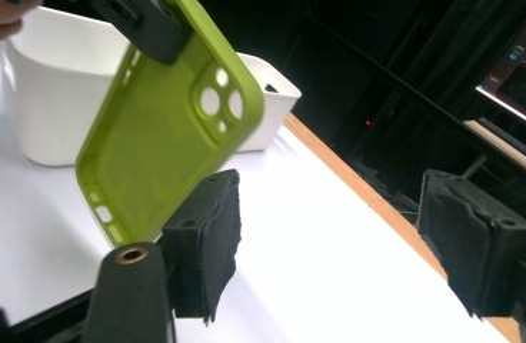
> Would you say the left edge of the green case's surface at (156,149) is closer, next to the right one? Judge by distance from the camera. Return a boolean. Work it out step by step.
Normal (right, down, forward): [-0.61, 0.15, -0.78]
Result: false
